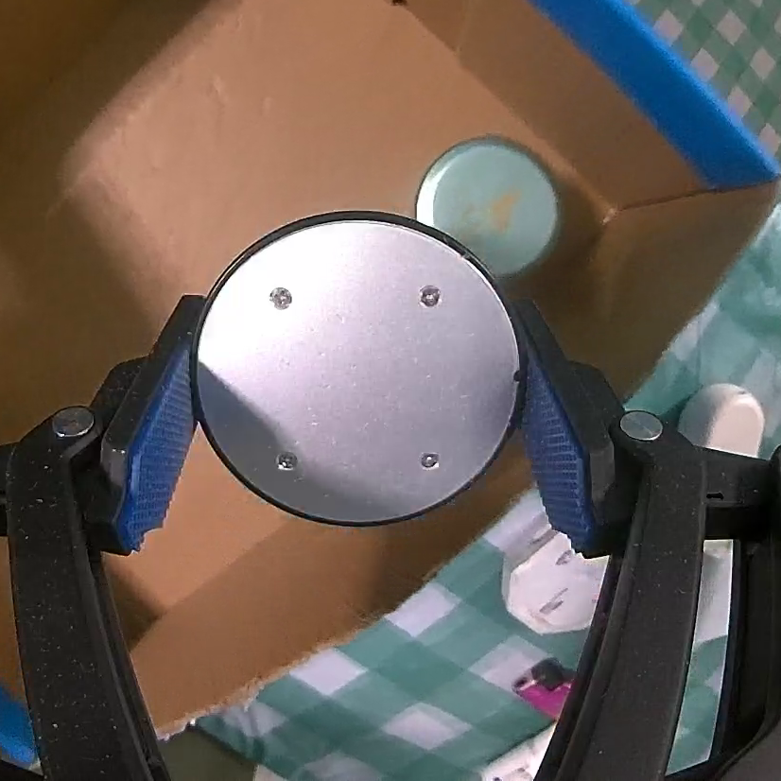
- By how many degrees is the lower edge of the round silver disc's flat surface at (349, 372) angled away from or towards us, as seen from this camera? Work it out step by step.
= Normal (right, down, forward): x=0.04, y=0.28, z=-0.96
Result: Away from us by 14 degrees
